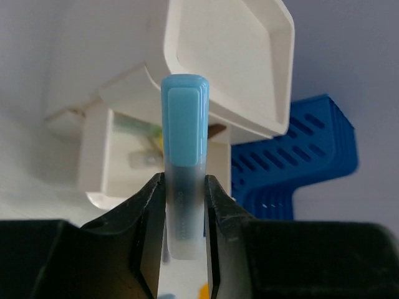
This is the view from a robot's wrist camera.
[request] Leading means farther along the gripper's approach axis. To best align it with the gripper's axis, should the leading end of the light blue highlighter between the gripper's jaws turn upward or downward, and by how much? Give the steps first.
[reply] Ends: upper <184, 74>; lower <187, 259>
Axis, lower to upper (right, down, forward): x=0.01, y=-0.91, z=-0.40
Fingers: x=0.00, y=-0.77, z=0.64
Result: turn it downward by 64°
